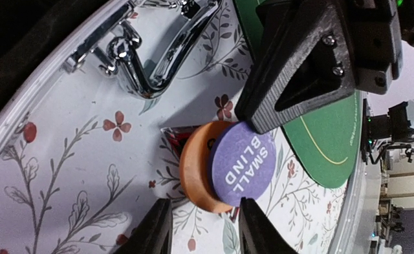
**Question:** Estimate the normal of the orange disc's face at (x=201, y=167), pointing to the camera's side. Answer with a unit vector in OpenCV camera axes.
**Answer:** [0.59, -0.04, -0.81]

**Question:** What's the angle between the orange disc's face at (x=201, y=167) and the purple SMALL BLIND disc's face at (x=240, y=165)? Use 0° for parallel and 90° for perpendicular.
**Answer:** 7 degrees

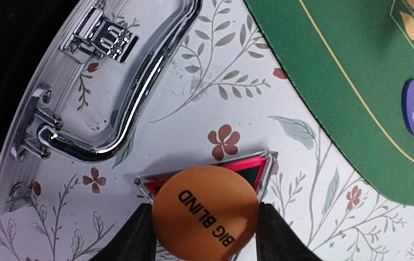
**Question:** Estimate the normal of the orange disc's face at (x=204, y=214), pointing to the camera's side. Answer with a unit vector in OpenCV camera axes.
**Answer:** [0.05, -0.13, -0.99]

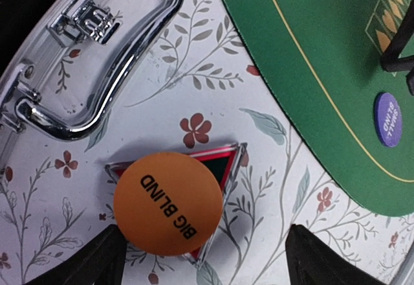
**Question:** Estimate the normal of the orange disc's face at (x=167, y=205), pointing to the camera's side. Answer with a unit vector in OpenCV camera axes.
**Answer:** [0.22, -0.02, -0.98]

